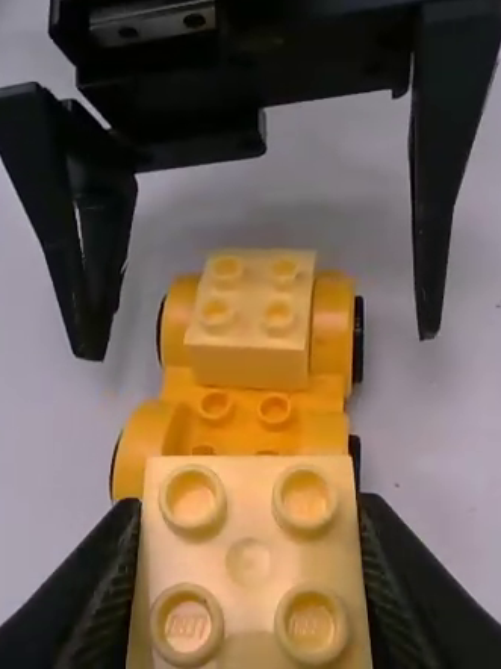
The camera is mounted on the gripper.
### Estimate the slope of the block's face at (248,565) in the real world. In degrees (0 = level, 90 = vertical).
6 deg

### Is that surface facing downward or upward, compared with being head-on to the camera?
up

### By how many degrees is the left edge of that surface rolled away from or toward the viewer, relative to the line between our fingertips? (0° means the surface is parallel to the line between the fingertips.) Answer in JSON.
{"direction": "away", "degrees": 1}

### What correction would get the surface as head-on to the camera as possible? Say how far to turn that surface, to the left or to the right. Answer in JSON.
{"turn": "right", "degrees": 2}

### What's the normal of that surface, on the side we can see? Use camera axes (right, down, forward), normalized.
x=-0.03, y=-0.57, z=-0.82

